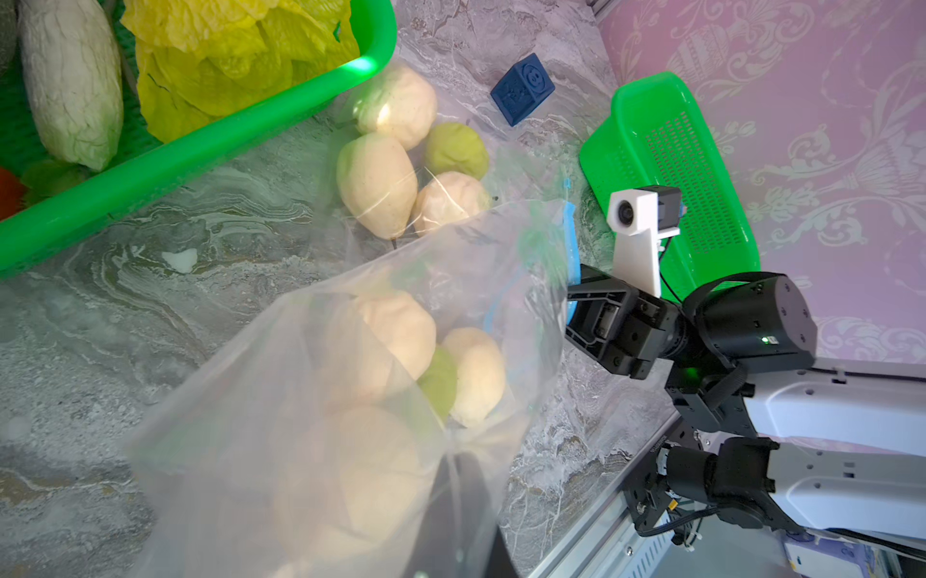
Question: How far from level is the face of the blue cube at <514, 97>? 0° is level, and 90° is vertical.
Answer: 90 deg

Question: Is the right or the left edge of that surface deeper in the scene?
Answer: left

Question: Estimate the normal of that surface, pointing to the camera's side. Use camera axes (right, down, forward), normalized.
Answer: (-0.60, 0.62, -0.50)

